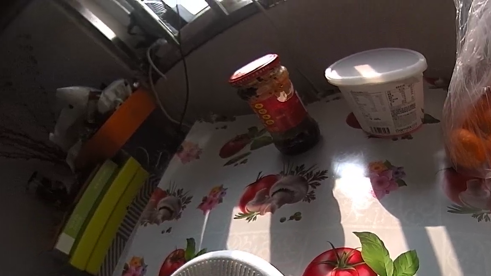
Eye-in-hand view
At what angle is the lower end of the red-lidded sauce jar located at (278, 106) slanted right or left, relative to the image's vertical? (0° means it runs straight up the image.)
31 degrees right
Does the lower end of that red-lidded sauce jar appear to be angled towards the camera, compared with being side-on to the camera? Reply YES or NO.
NO
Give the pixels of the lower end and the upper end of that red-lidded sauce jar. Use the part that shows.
(304, 152) and (250, 61)
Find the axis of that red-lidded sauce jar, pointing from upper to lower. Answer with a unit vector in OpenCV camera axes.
x=0.53, y=0.76, z=0.37
